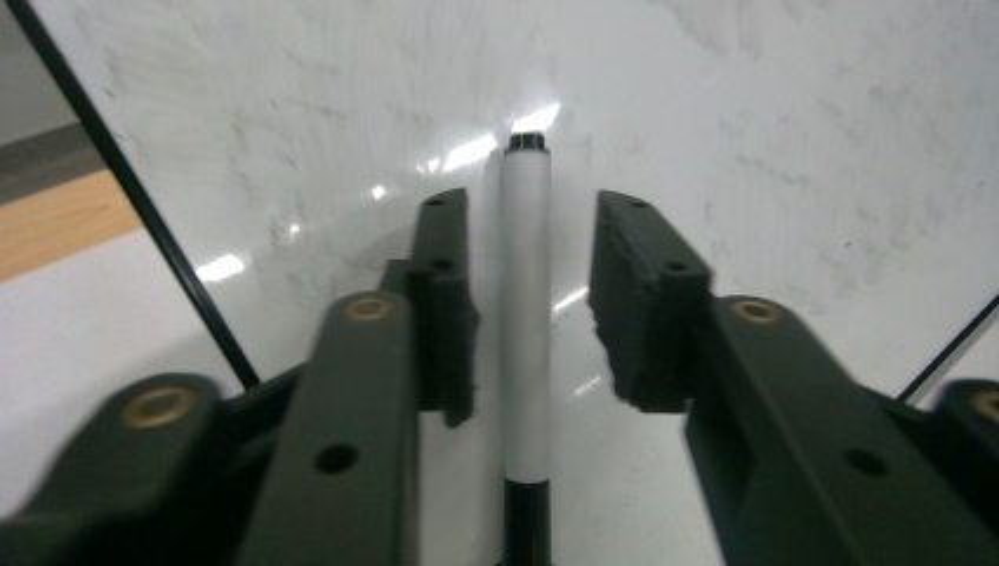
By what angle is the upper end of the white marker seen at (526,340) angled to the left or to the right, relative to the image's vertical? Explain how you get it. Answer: Ends: upper (526,133); lower (525,565)
Result: 0°.
